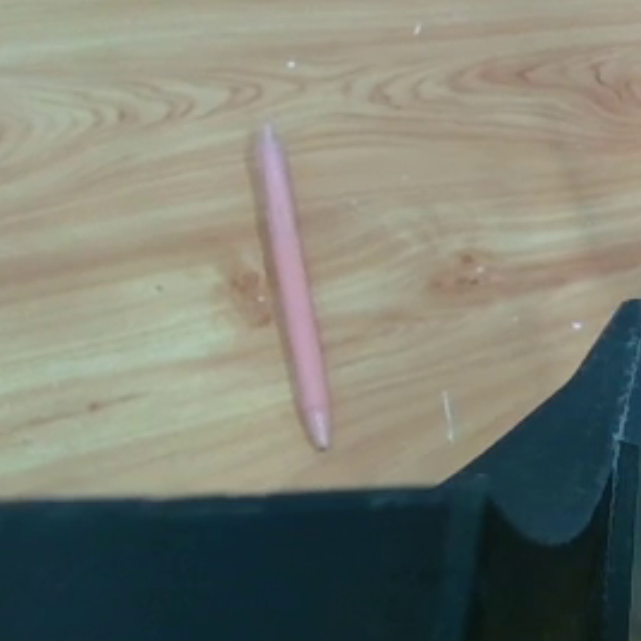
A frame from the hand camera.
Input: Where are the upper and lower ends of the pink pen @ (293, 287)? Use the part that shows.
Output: (264, 125) and (323, 448)
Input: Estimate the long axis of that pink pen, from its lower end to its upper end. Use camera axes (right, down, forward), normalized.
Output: x=-0.18, y=-0.93, z=0.31
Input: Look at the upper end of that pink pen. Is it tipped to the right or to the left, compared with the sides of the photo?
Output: to the left
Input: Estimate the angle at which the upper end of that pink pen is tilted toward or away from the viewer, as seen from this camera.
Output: 21 degrees away from the viewer
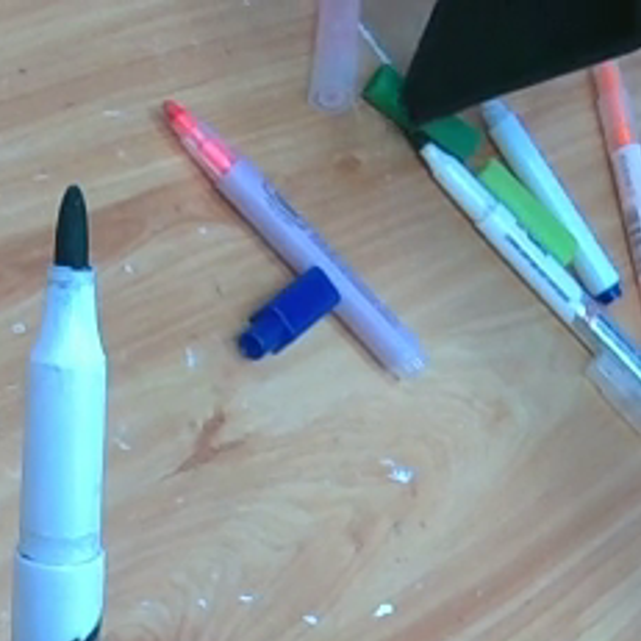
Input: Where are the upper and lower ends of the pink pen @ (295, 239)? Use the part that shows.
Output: (164, 104) and (421, 369)
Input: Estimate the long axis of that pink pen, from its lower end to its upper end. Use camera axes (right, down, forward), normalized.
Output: x=-0.70, y=-0.70, z=-0.14
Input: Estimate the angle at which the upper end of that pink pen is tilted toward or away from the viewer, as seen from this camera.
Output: 5 degrees toward the viewer
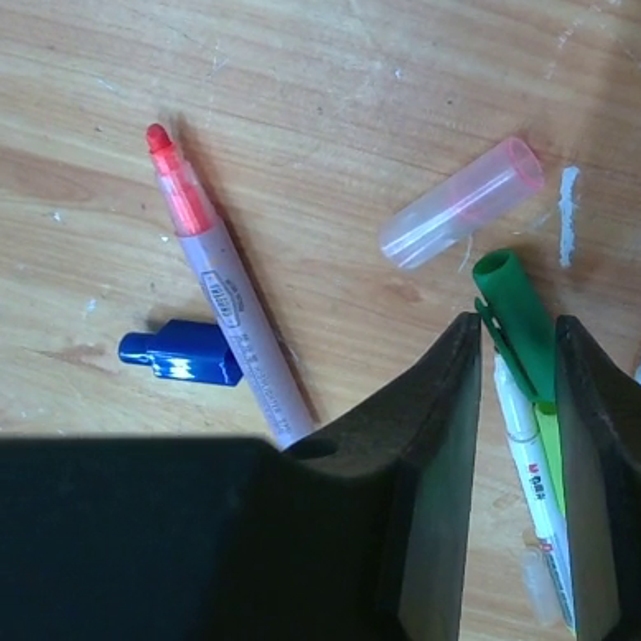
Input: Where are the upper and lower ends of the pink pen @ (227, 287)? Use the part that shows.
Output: (153, 124) and (298, 440)
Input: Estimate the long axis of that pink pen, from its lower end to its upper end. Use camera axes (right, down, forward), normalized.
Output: x=-0.31, y=-0.81, z=-0.50
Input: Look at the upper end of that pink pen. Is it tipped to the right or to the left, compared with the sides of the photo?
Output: to the left
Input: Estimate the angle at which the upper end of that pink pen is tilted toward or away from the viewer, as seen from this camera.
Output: 26 degrees toward the viewer
